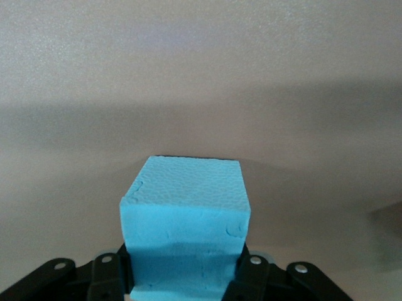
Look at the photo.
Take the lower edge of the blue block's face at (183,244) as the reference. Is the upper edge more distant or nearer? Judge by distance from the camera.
nearer

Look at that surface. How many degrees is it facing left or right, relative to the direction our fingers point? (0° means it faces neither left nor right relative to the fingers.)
1 degree left

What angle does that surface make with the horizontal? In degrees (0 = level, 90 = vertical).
3 degrees

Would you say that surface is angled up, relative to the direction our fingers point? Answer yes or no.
no

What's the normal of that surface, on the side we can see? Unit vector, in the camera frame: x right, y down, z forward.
[-0.02, 0.36, -0.93]

